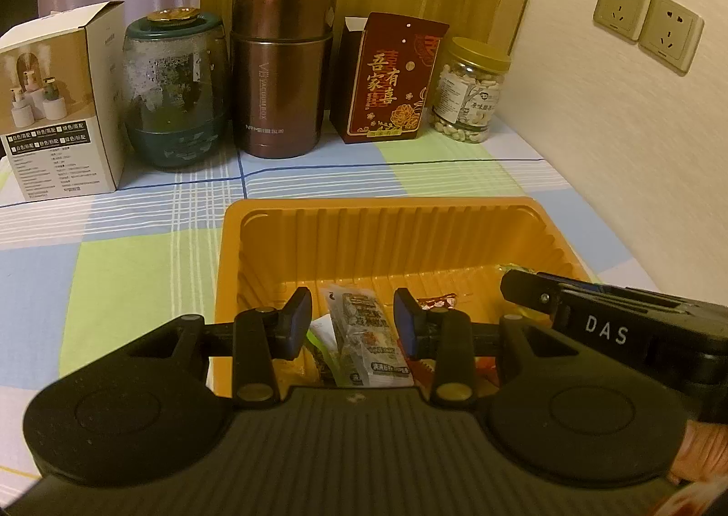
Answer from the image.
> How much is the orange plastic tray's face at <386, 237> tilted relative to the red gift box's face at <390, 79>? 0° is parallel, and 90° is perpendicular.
19 degrees
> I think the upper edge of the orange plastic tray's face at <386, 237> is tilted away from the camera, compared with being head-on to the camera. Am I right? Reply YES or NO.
NO
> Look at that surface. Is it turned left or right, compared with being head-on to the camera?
Right
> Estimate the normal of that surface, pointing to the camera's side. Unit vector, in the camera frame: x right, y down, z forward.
(0.23, 0.58, -0.78)
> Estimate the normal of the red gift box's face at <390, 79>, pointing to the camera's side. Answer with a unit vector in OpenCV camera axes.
(0.38, 0.76, -0.53)
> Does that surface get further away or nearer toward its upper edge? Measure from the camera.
Nearer
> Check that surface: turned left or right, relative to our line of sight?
Right
